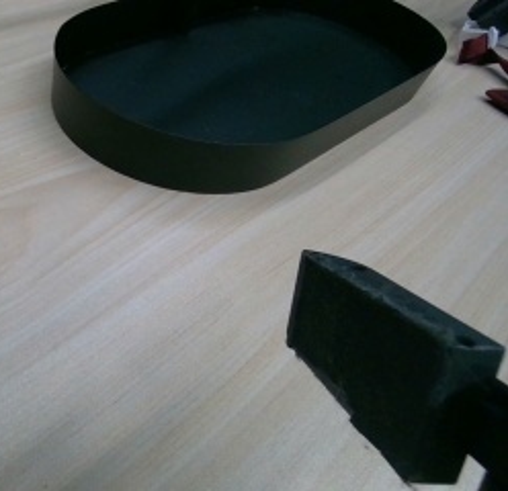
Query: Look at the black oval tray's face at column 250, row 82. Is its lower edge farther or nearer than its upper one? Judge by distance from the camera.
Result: Nearer
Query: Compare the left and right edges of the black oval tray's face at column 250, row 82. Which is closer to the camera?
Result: Left
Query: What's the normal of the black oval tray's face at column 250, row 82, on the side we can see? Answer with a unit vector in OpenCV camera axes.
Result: (0.37, -0.64, -0.68)
